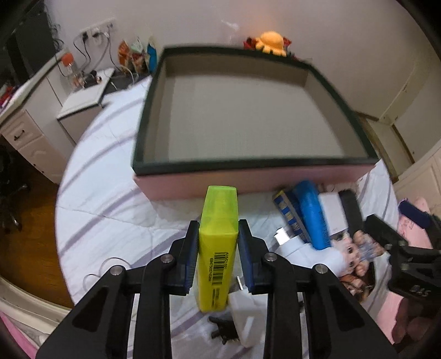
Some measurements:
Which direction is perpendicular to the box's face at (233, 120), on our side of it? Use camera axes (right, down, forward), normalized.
x=0.12, y=-0.43, z=-0.89
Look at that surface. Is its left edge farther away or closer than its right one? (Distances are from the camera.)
Closer.
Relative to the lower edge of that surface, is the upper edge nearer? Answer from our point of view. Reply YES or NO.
NO
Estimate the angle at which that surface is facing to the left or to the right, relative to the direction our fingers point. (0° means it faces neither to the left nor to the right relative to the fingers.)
6° right.
